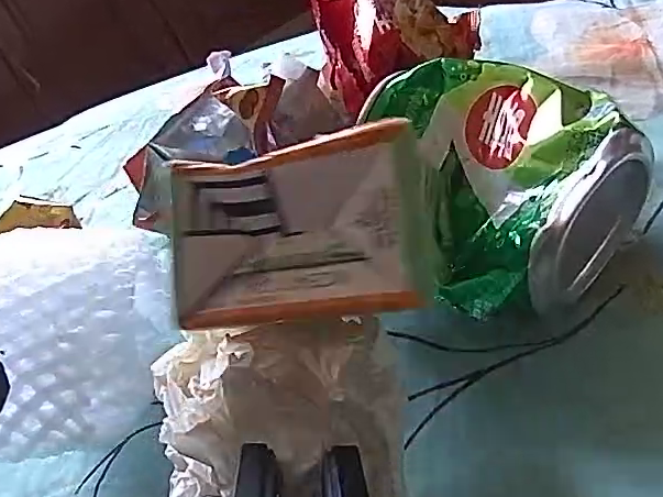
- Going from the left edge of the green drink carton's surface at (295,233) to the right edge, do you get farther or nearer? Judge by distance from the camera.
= nearer
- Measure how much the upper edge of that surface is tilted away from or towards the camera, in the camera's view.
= away by 8°
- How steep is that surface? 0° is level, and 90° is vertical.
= 40°
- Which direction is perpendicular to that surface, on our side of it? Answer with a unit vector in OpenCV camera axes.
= x=-0.25, y=-0.11, z=-0.96
